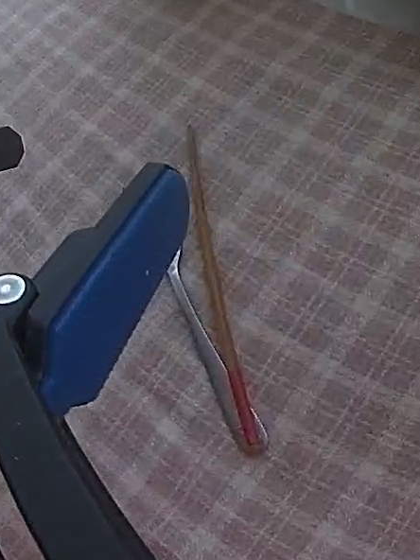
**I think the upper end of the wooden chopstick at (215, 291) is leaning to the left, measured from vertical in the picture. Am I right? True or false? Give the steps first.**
Ends: upper (188, 125); lower (256, 453)
Result: true

